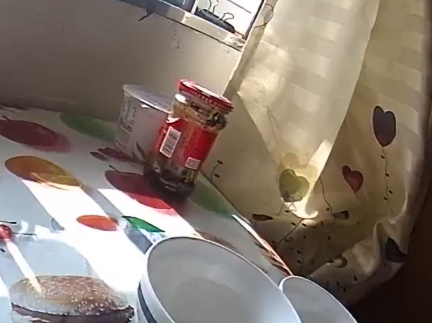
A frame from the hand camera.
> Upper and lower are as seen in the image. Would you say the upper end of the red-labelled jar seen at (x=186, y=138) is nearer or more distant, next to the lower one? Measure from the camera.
nearer
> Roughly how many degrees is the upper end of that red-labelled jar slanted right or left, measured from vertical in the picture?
right by 24 deg
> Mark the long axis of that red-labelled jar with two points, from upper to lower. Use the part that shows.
(x=208, y=88) and (x=162, y=188)
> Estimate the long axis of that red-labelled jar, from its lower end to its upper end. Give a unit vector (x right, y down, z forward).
(0.46, -0.85, -0.24)
